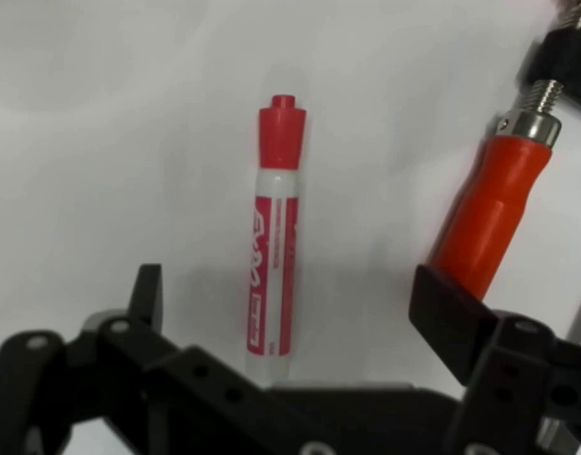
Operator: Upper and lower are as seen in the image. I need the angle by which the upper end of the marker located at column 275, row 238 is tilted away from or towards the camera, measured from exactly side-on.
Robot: 6 deg towards
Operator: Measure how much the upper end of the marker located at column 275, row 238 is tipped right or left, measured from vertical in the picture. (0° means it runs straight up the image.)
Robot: 3 deg right
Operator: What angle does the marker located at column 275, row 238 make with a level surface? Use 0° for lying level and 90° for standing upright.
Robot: 4 deg
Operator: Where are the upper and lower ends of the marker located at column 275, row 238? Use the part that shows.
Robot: column 283, row 95 and column 267, row 382
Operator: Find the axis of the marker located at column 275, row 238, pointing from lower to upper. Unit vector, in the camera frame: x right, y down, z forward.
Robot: x=0.06, y=-1.00, z=-0.07
